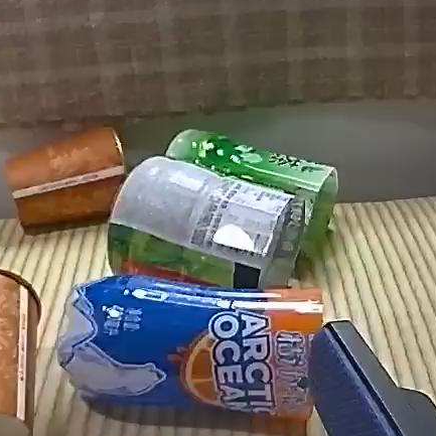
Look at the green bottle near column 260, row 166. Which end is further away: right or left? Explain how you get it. Ends: right column 347, row 197; left column 173, row 136
Axis, left to right (right, down, forward): (0.85, 0.34, -0.40)
Result: The left end
